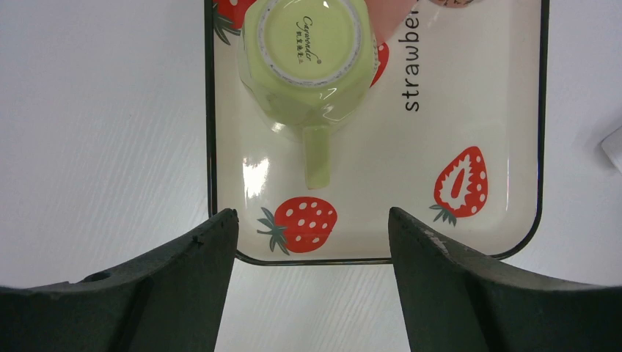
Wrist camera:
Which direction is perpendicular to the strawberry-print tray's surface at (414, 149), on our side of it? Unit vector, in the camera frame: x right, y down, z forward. x=0.02, y=0.04, z=-1.00
